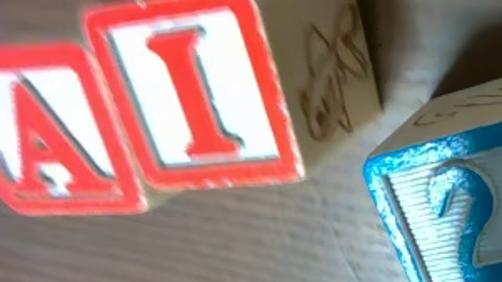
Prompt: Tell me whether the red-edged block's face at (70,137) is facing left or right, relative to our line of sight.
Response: left

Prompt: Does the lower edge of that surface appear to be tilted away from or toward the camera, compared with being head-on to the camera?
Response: away

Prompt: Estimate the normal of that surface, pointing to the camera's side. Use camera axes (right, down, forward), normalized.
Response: x=-0.57, y=0.35, z=-0.74

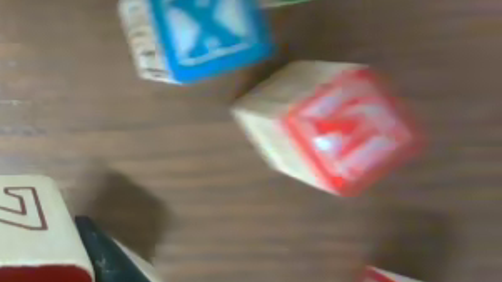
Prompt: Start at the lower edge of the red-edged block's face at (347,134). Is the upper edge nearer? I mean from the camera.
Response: yep

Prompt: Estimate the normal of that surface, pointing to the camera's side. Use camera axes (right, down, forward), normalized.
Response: x=0.45, y=0.19, z=-0.87

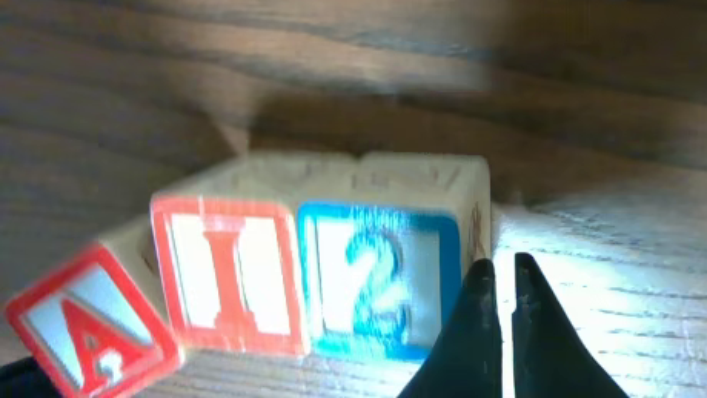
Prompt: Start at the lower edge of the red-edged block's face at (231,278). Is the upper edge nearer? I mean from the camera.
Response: yep

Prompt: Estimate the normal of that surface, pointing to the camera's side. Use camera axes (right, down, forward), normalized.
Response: x=-0.41, y=0.35, z=-0.84

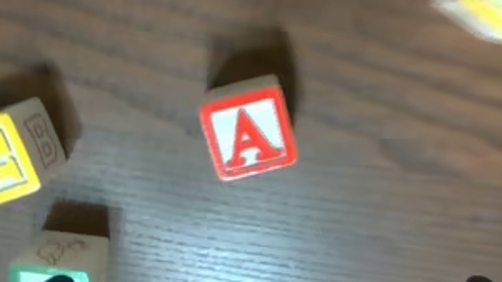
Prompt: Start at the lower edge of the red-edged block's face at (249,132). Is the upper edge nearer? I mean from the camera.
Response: yep

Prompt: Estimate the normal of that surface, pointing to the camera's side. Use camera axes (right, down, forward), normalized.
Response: x=-0.01, y=0.26, z=-0.96

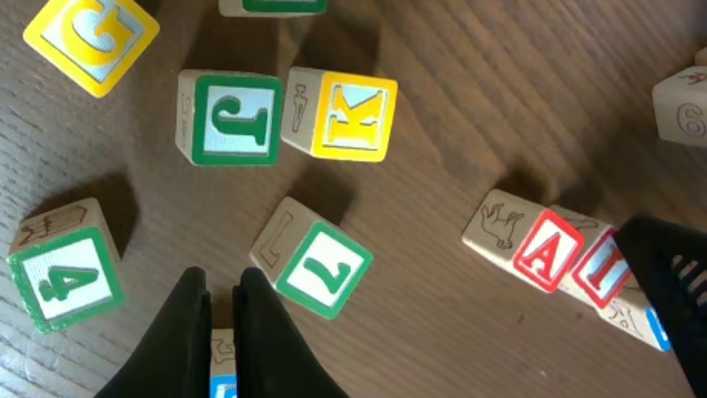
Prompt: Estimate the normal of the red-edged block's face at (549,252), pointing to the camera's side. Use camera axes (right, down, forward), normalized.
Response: x=0.47, y=0.27, z=-0.84

